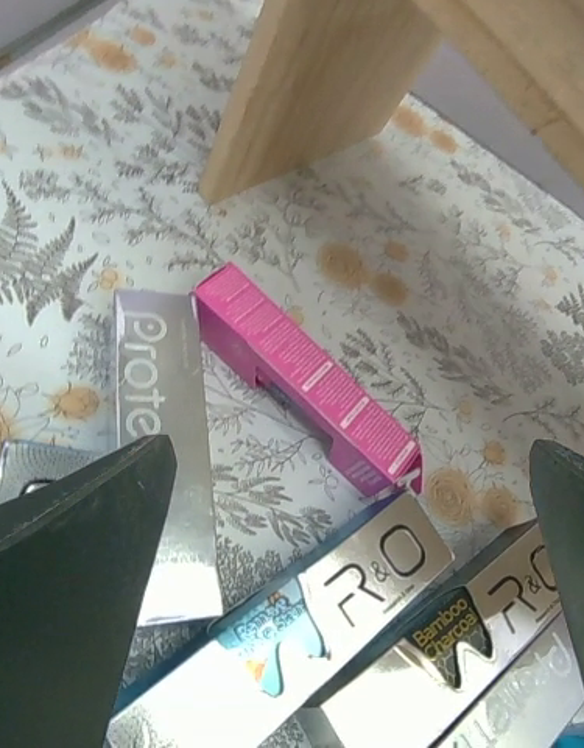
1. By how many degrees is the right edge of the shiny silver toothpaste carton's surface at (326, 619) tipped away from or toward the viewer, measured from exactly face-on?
21 deg away
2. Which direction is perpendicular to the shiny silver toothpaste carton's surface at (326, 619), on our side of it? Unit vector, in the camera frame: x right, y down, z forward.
x=0.32, y=-0.45, z=-0.83
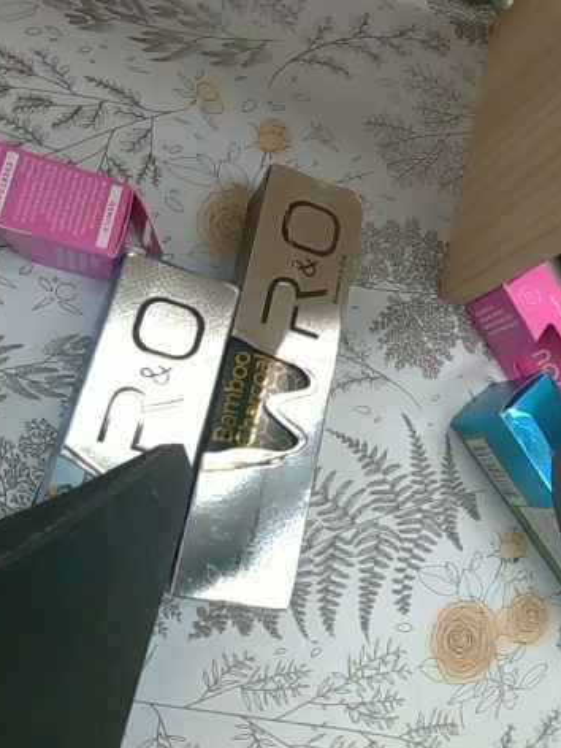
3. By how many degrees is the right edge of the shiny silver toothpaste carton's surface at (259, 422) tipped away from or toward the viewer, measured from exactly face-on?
13 deg away
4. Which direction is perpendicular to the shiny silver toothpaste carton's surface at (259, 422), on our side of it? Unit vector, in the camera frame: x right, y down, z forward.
x=0.26, y=-0.18, z=-0.95
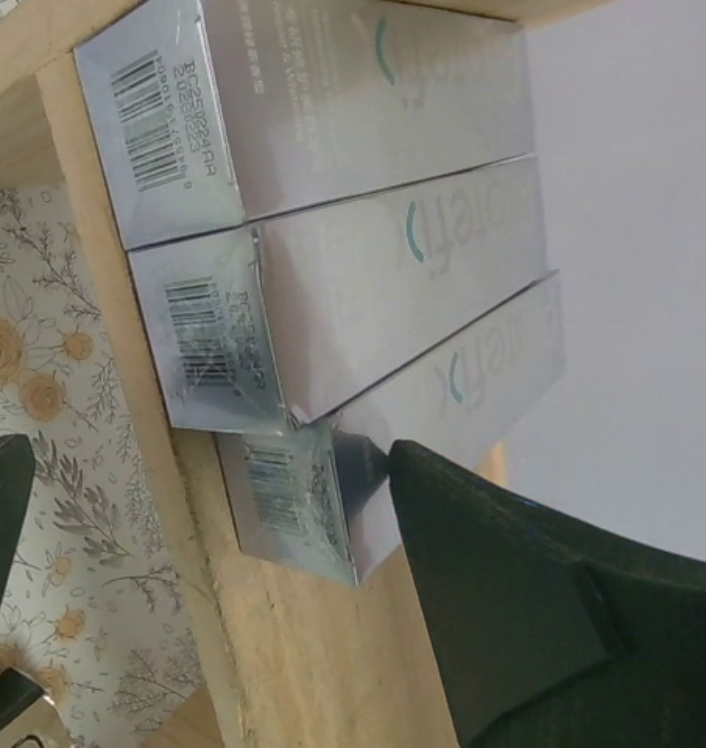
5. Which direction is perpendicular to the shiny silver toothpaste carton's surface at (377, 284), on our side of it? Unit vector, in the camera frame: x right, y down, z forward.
x=0.84, y=0.02, z=-0.54
